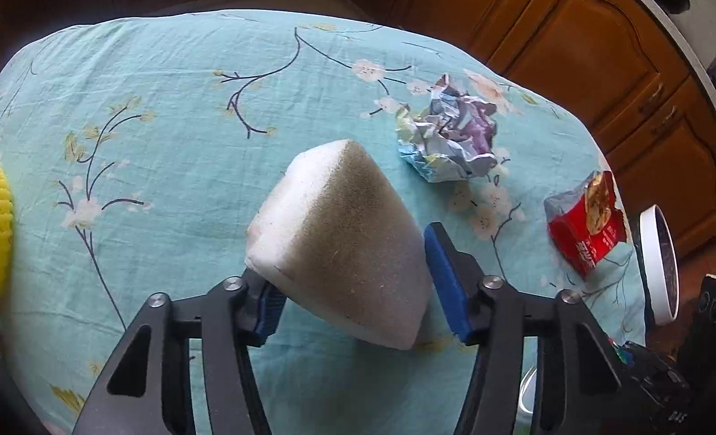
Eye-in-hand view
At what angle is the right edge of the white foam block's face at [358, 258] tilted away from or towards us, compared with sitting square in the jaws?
46° away
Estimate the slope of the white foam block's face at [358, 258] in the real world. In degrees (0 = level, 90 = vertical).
34°
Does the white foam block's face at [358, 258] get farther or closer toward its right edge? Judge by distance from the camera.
farther
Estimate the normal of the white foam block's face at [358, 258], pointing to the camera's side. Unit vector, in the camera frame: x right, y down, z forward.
(0.71, -0.02, -0.70)
